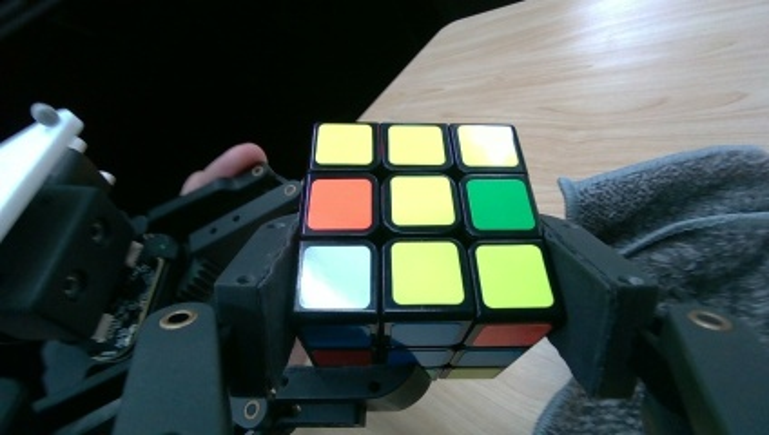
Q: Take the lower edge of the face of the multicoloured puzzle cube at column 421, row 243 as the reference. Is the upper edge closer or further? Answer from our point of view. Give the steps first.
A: Normal (right, down, forward): [0.03, -0.55, -0.83]
Result: Further
